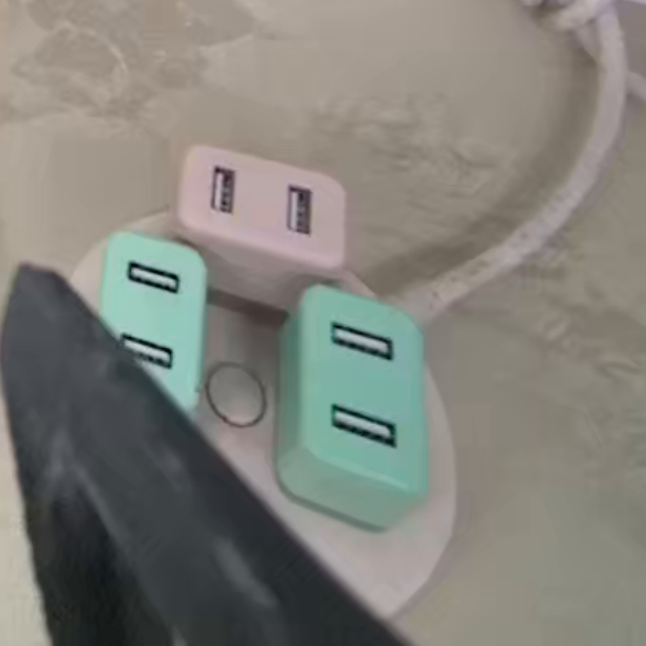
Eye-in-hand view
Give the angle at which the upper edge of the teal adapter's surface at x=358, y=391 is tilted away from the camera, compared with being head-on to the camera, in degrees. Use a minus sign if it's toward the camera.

16

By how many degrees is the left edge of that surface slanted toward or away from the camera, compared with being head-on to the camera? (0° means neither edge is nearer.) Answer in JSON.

{"direction": "toward", "degrees": 11}

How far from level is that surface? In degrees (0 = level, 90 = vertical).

0°

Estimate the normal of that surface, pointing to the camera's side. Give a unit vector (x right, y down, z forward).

(0.16, -0.32, -0.94)

